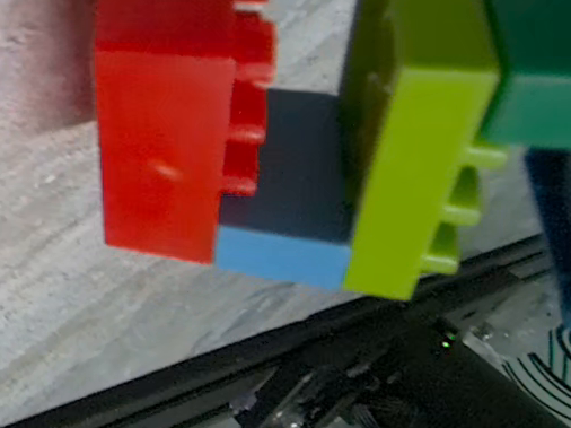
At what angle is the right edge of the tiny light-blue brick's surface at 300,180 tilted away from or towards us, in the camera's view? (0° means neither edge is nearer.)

Away by 19 degrees.

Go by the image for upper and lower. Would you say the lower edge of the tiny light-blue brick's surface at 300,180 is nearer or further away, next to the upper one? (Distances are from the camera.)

Nearer.

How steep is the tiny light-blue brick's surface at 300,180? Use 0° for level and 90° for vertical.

83 degrees.

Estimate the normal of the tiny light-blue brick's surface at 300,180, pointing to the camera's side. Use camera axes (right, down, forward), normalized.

(0.28, -0.45, -0.85)

